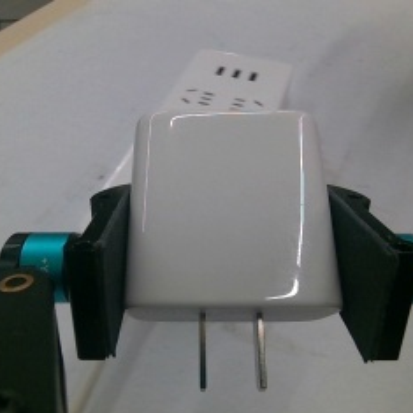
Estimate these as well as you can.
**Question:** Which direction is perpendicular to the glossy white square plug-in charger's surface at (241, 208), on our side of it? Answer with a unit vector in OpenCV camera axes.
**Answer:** [0.05, -0.44, -0.90]

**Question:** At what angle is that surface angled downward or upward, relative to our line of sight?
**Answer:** 26° up.

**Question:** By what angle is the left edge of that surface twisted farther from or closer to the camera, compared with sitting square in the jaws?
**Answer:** 1° closer.

